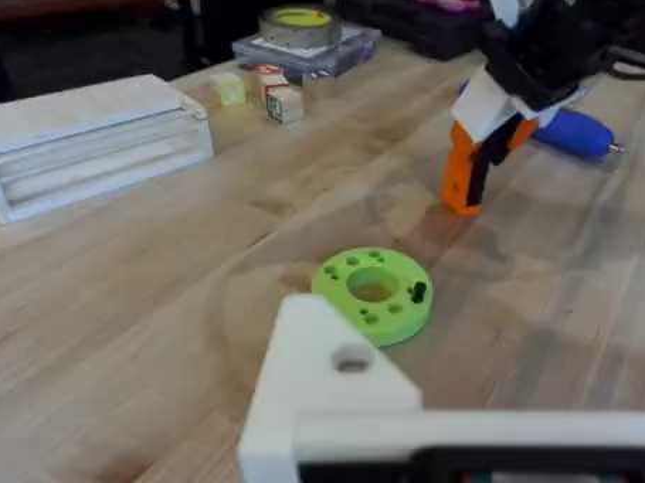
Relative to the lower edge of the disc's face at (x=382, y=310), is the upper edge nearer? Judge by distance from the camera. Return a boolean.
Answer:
false
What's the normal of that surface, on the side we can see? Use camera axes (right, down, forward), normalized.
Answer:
x=0.00, y=-0.78, z=-0.63
